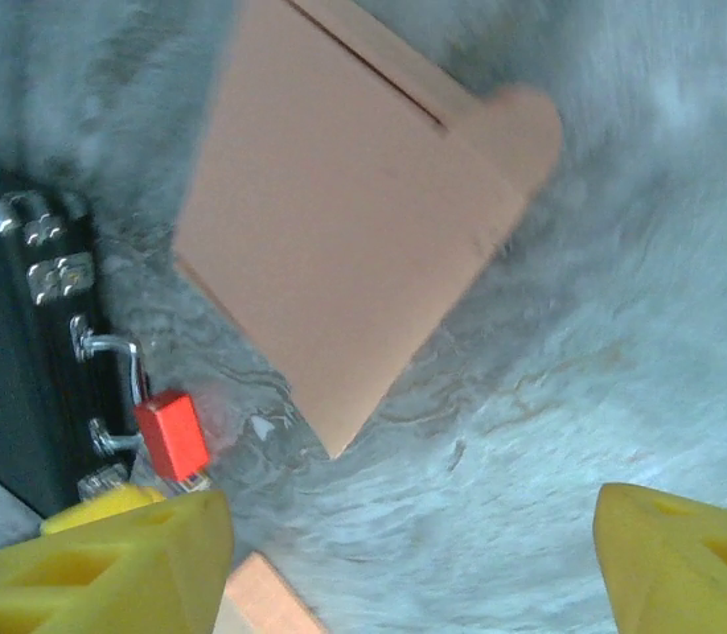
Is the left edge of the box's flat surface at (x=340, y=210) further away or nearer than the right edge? further away
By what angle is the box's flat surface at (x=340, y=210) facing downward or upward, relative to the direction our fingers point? upward by 9 degrees
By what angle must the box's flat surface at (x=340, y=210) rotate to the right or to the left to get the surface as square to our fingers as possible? turn it to the right by 35 degrees
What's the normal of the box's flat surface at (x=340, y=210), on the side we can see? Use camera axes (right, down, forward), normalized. x=-0.64, y=0.25, z=-0.73
